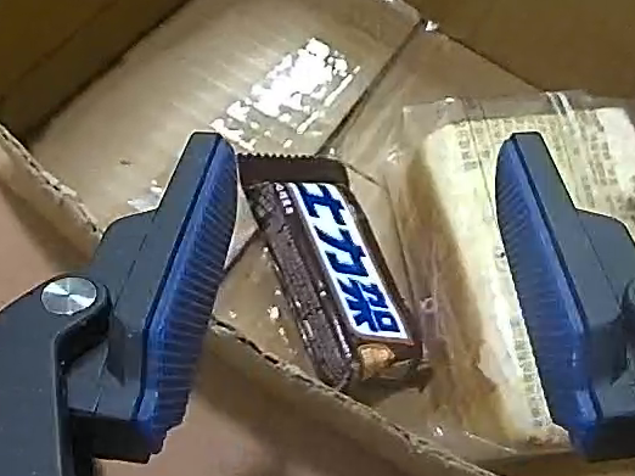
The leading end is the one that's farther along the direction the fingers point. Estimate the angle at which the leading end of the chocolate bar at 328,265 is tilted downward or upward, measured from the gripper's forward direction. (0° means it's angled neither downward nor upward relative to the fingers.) up by 31 degrees
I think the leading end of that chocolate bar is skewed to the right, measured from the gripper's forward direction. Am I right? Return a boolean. false
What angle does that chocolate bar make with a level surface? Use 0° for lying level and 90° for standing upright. 2 degrees
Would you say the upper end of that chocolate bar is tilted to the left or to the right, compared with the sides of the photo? left
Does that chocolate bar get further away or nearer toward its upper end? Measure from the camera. further away
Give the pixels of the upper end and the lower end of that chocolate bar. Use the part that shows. 273,141 and 387,387
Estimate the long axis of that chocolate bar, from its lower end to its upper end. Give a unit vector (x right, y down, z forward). x=-0.38, y=-0.85, z=0.36
